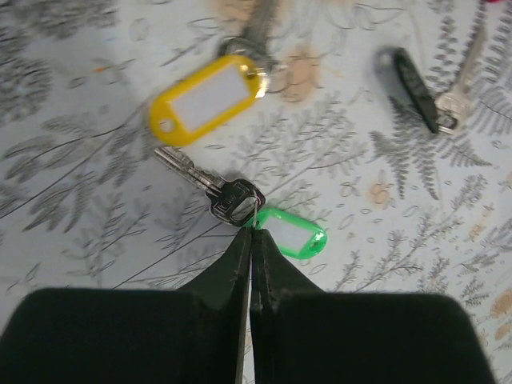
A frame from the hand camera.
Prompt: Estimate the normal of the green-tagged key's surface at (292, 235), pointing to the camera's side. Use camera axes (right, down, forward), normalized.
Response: x=0.24, y=0.40, z=-0.88

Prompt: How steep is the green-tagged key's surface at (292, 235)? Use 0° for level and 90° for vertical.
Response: 5°

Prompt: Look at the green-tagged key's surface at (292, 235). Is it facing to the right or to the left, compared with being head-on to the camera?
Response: right

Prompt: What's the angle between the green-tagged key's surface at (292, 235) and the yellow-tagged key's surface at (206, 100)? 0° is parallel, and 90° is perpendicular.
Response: 5°

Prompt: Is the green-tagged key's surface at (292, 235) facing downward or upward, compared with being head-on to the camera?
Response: down

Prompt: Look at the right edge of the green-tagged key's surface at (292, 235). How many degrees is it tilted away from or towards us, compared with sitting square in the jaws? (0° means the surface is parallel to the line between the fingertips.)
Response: 14° away

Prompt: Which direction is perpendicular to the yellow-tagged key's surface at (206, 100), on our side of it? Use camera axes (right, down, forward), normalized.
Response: x=0.25, y=0.32, z=-0.91

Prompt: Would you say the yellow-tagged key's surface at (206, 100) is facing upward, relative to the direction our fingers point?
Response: yes

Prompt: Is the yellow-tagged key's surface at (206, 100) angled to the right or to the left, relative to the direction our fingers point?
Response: right

